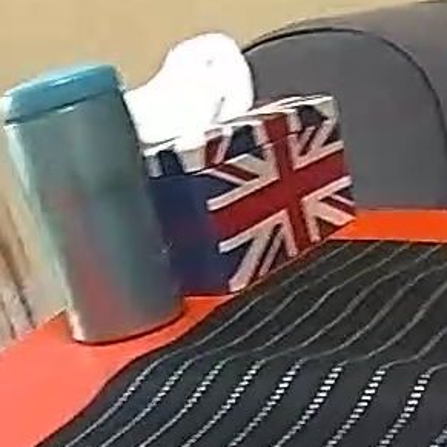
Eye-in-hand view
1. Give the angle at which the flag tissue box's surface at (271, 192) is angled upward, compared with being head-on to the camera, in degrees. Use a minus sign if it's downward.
6
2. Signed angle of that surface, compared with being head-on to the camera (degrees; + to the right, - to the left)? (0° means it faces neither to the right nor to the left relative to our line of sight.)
57
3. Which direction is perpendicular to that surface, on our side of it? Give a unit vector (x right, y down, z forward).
x=0.81, y=-0.06, z=-0.58
